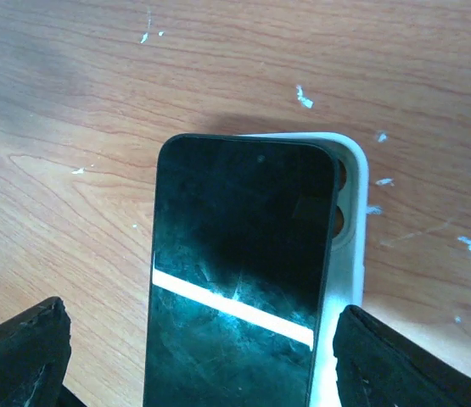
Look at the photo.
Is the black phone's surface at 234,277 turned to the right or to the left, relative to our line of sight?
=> Left.
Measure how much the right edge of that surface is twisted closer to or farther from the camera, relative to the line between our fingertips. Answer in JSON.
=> {"direction": "closer", "degrees": 23}
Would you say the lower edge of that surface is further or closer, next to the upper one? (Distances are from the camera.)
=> Further.
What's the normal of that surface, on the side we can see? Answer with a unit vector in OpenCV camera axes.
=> [-0.31, 0.08, -0.95]
